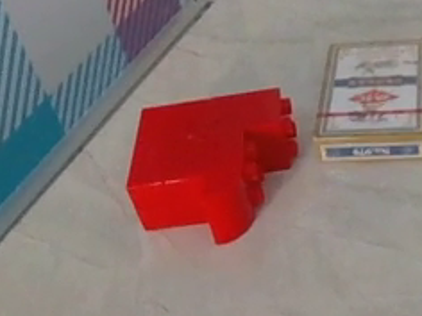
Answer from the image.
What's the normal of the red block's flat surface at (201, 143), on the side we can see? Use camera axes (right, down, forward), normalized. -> [-0.21, -0.72, -0.66]
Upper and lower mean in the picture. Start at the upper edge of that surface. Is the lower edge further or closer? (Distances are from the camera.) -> closer
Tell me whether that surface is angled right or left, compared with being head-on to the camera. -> left
